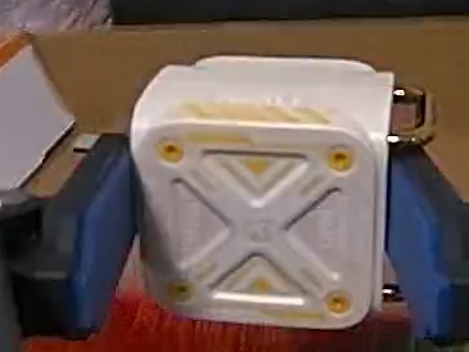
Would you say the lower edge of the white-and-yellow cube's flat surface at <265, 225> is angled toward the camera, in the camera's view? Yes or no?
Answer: no
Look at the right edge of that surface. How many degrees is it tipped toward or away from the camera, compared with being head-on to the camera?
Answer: 12 degrees toward
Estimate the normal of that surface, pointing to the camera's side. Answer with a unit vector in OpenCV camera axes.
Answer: x=-0.20, y=0.52, z=-0.83
